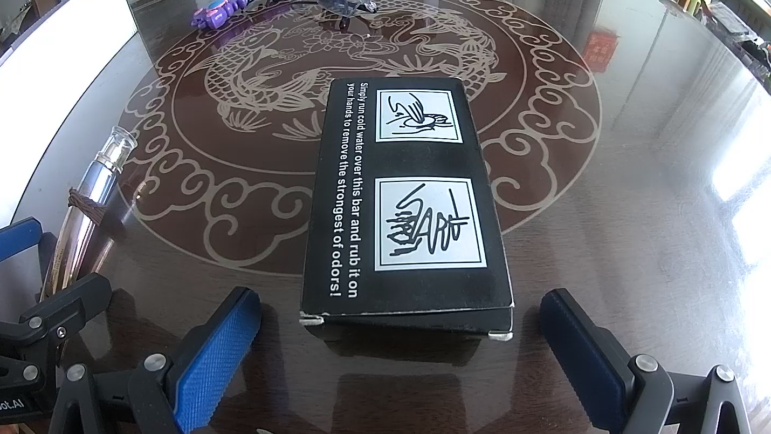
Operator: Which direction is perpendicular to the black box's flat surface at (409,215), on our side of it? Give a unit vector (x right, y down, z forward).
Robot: [-0.02, -0.52, -0.85]
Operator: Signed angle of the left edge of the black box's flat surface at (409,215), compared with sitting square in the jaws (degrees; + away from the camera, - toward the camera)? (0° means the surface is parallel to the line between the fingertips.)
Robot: 0
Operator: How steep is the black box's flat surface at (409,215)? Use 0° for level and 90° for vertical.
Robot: 1°.
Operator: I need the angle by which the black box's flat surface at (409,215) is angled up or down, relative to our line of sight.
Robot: 32° up.
